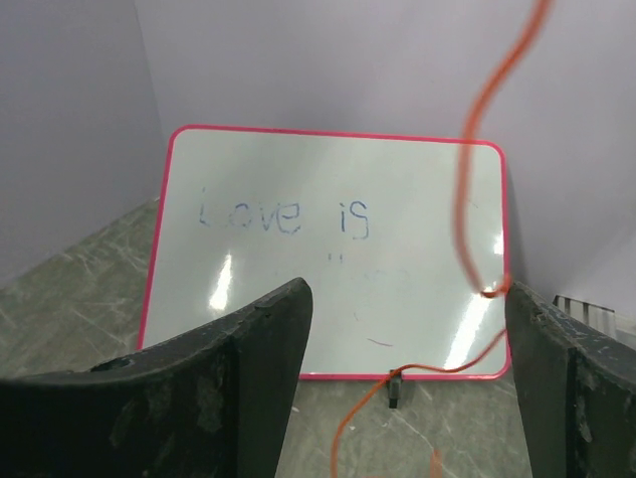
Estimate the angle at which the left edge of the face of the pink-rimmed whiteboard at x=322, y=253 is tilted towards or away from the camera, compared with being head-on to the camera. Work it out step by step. Normal (right, down, forward): [-0.13, -0.22, -0.97]
Result: Away by 7°.
